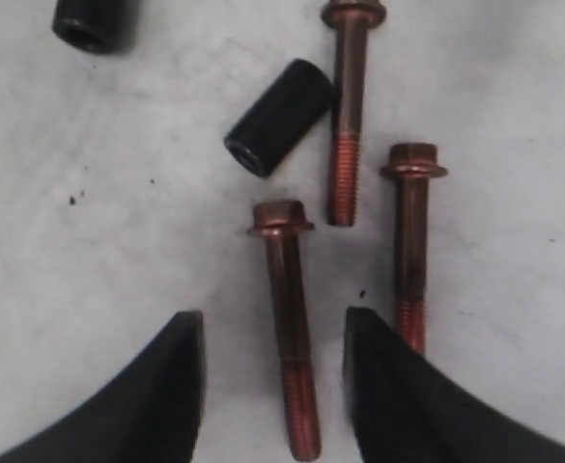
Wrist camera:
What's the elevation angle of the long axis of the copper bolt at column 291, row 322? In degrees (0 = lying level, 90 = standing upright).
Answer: 3 deg
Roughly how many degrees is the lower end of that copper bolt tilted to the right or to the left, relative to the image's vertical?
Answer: to the right by 6 deg
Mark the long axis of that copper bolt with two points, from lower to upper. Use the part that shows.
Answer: column 305, row 461 and column 278, row 202
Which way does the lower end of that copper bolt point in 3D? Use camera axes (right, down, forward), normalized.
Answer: [0.11, 0.99, 0.06]
